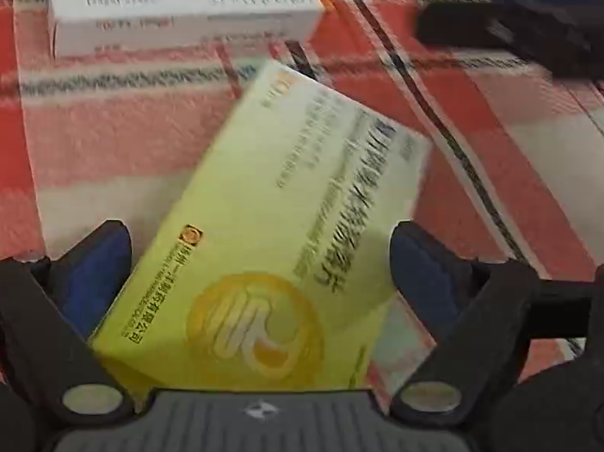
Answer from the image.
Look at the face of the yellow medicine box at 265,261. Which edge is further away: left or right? Right.
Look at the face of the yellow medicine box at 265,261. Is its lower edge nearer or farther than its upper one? Nearer.
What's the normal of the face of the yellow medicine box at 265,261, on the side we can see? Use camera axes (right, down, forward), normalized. [0.34, -0.49, -0.80]
